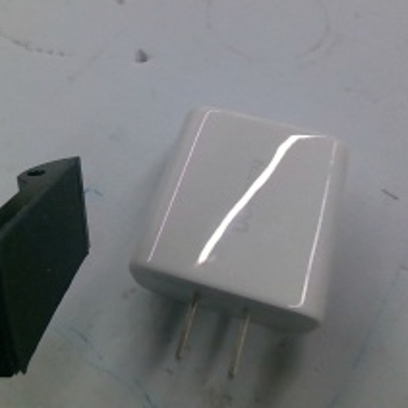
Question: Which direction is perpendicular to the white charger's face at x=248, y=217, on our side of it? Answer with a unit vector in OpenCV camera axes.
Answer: (-0.01, -0.42, -0.91)

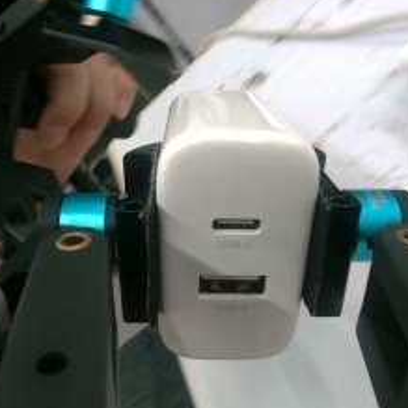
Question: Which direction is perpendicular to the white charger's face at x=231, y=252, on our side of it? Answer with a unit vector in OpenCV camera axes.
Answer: (0.03, 0.36, -0.93)

